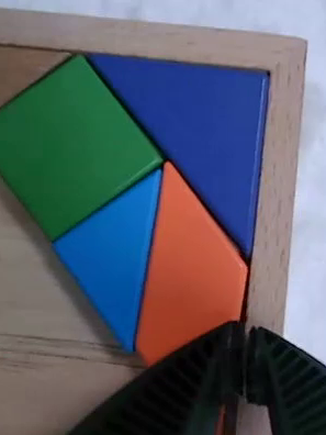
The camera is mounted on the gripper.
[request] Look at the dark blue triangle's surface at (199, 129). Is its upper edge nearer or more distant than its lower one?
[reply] More distant.
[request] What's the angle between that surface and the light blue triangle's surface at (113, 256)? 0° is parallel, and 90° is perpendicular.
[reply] 1°.
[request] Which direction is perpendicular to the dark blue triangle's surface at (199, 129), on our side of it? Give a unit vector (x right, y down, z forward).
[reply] (-0.14, -0.17, -0.97)
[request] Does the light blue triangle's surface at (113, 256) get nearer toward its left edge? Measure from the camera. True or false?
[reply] False.
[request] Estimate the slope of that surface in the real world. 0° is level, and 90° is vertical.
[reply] 2°.
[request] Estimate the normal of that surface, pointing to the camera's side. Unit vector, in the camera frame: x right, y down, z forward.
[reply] (-0.14, -0.18, -0.97)
